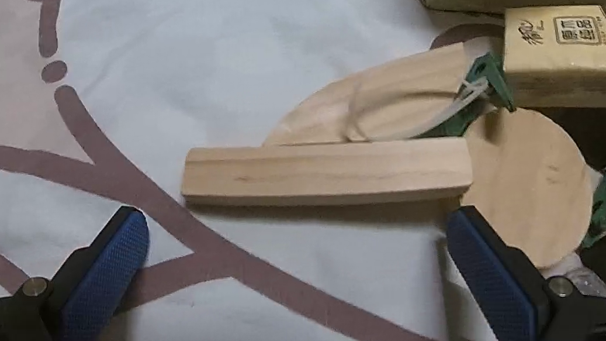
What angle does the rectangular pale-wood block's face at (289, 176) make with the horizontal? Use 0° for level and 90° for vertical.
10 degrees.

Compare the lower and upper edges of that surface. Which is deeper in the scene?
The upper edge.

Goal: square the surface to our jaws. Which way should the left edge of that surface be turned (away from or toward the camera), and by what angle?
Turn it 7 degrees toward the camera.

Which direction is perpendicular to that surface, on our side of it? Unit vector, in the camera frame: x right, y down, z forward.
x=-0.09, y=-0.35, z=-0.93

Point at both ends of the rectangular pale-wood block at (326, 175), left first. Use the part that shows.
(181, 176) and (471, 166)

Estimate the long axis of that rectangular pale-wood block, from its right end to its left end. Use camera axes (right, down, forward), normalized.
x=-0.99, y=0.03, z=0.10

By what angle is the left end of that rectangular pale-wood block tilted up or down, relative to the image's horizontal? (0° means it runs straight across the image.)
2 degrees down.

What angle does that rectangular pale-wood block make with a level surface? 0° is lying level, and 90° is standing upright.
11 degrees.

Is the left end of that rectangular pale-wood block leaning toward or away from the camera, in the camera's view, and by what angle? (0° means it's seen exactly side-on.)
2 degrees away from the camera.

